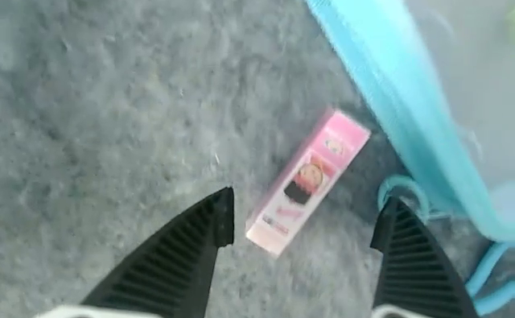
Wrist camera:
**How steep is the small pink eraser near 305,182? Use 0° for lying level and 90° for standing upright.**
4 deg

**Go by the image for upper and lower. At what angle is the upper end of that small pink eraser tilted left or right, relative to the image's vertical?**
37 deg right

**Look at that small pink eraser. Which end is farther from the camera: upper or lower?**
lower

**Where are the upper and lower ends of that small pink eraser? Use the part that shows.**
353,119 and 258,246

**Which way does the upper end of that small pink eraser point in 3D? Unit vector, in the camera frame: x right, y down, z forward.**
[0.55, -0.79, -0.27]

